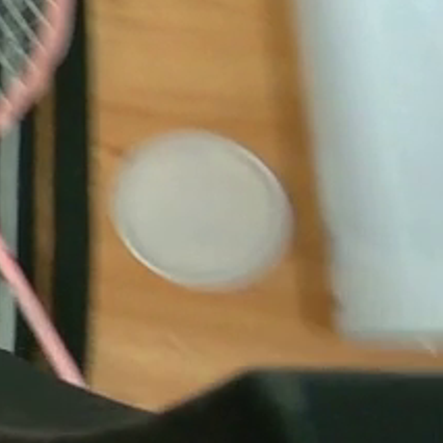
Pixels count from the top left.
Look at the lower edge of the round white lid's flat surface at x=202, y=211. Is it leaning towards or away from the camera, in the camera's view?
Towards.

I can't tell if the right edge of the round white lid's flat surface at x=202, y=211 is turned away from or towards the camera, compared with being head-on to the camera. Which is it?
Away.

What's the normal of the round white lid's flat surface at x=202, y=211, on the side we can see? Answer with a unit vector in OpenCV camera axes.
x=0.27, y=-0.19, z=-0.95

